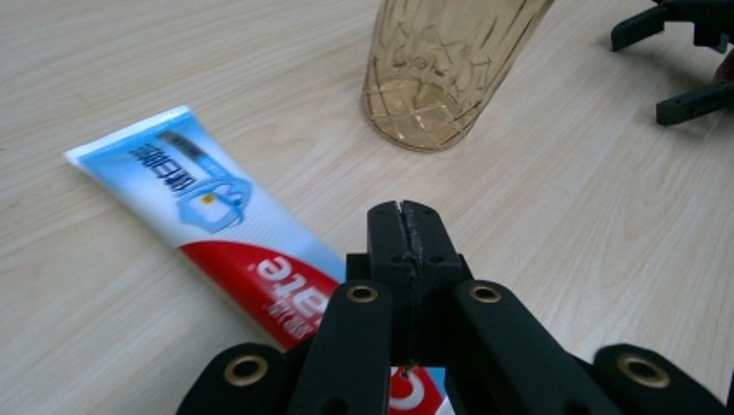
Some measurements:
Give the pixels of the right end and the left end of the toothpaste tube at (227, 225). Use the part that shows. (326, 318) and (113, 116)
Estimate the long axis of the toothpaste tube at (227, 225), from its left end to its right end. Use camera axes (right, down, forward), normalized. (0.74, 0.56, -0.37)
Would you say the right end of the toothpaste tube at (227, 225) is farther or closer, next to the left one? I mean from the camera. closer
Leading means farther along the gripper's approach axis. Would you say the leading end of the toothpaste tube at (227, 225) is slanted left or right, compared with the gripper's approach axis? left
